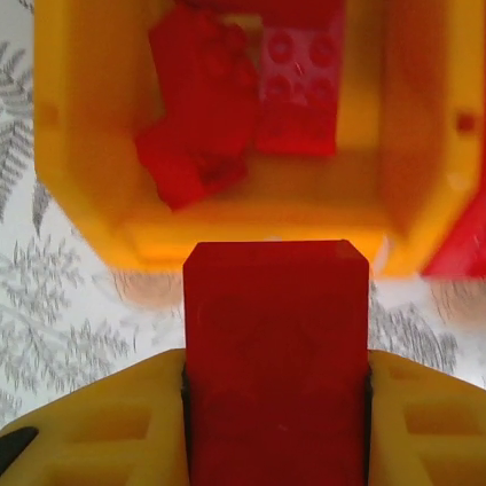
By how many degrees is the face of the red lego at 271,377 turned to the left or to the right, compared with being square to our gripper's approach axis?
Right by 1 degree

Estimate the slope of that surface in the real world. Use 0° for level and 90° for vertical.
5 degrees

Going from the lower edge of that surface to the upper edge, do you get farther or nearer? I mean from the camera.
Nearer

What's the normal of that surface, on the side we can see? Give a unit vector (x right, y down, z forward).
[-0.06, 0.10, -0.99]

